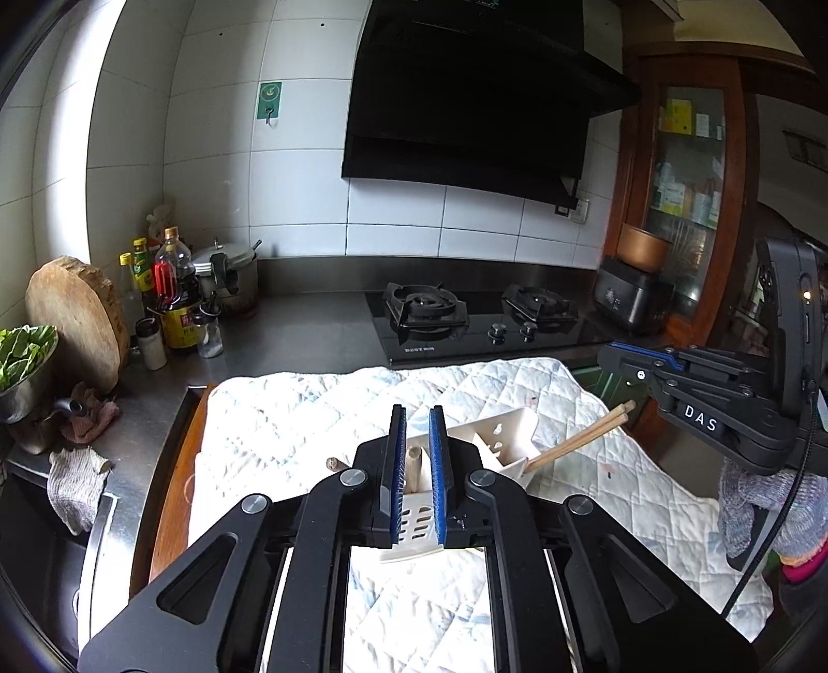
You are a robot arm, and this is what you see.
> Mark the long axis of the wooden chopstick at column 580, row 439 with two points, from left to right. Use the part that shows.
column 522, row 469 and column 636, row 404
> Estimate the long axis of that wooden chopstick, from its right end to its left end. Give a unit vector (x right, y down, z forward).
x=-0.41, y=0.60, z=0.69
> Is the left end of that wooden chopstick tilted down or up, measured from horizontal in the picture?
Down
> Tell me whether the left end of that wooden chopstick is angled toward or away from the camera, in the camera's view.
Away
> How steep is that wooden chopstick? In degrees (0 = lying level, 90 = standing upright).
62°
